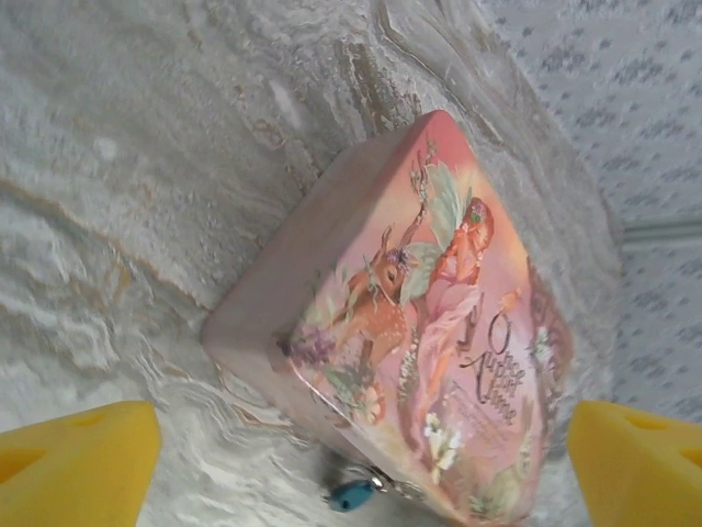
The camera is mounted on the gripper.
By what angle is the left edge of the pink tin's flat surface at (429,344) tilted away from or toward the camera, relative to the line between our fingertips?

toward by 43°

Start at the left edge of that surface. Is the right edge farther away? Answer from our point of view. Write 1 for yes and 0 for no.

1

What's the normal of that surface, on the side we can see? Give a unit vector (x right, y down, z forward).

[0.67, -0.05, -0.74]

